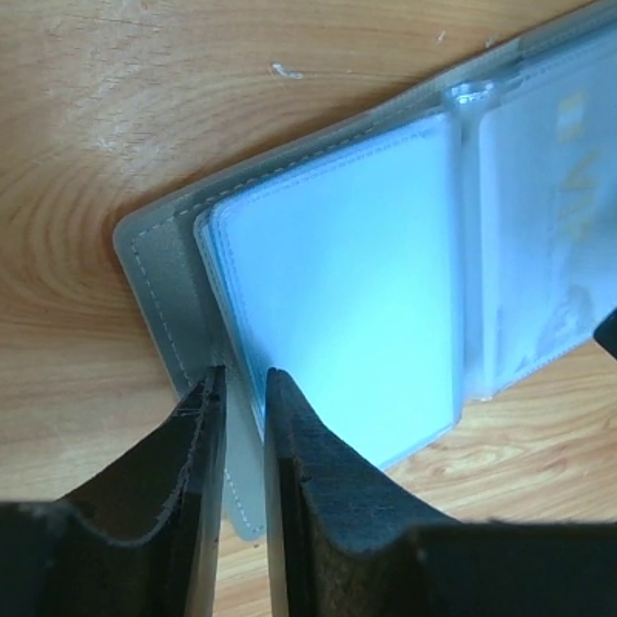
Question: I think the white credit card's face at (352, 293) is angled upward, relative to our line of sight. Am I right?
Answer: No

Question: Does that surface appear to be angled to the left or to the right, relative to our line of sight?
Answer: Right

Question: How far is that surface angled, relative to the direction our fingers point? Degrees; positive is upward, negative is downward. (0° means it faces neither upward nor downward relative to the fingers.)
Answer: 22

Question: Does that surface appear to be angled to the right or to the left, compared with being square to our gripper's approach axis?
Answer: Right

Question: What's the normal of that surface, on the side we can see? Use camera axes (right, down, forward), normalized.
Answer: (0.52, 0.44, -0.73)

